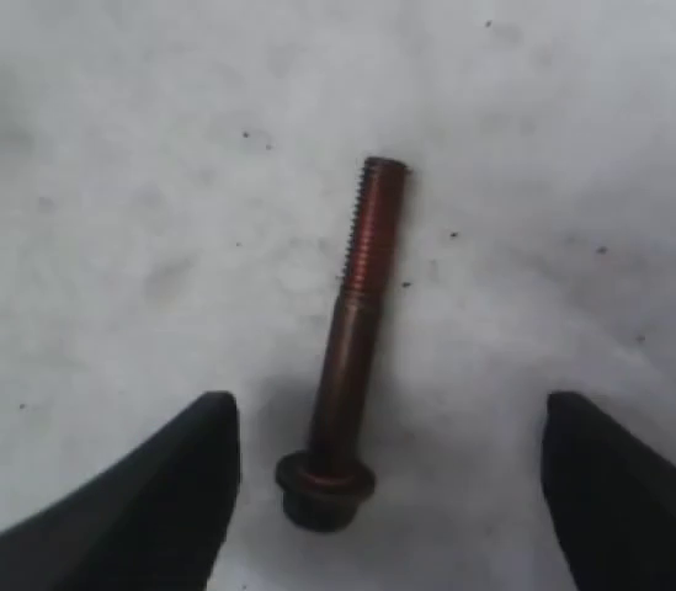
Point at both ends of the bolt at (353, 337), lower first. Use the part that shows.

(311, 530) and (391, 160)

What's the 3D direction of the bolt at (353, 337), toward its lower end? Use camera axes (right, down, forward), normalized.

[-0.20, 0.97, 0.13]

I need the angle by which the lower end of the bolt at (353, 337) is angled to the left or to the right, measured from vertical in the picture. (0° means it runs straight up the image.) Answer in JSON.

{"direction": "left", "degrees": 12}

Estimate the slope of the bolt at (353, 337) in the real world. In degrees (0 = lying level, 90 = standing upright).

3 degrees

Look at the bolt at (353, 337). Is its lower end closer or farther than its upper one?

farther

